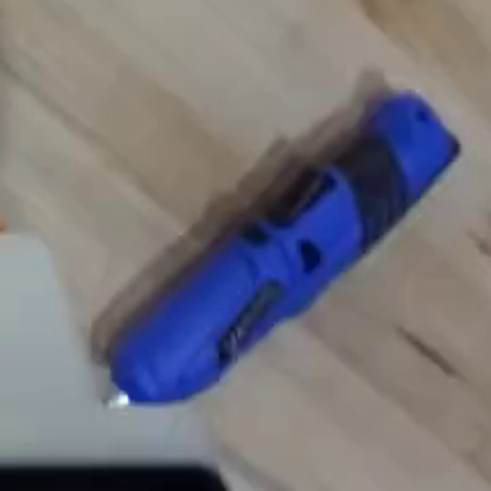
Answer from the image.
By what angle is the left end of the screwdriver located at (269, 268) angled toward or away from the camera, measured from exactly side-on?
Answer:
6 degrees toward
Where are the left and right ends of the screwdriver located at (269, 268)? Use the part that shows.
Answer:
(112, 405) and (445, 115)
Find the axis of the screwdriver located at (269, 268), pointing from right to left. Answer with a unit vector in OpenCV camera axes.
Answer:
x=-0.71, y=0.70, z=-0.10
